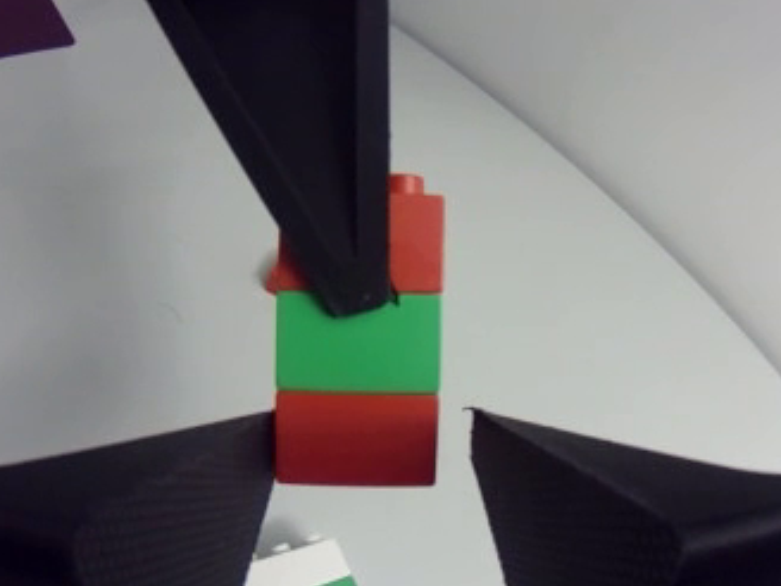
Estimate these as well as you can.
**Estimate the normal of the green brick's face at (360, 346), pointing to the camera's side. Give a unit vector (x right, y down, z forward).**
(0.06, -0.03, -1.00)

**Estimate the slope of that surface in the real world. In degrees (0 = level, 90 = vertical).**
45 degrees.

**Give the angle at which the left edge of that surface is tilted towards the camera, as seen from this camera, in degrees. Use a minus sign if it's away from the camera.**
0

